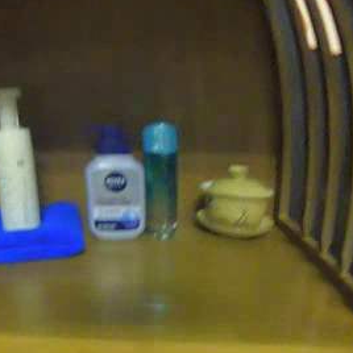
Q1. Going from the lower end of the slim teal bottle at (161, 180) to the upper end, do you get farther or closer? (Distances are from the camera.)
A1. Closer.

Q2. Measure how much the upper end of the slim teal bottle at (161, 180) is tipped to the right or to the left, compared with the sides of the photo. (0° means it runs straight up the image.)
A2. Left by 2°.

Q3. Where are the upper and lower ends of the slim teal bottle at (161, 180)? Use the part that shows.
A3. (158, 121) and (161, 238)

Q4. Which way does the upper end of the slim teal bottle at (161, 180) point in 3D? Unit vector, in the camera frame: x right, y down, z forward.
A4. x=0.02, y=-0.98, z=-0.21

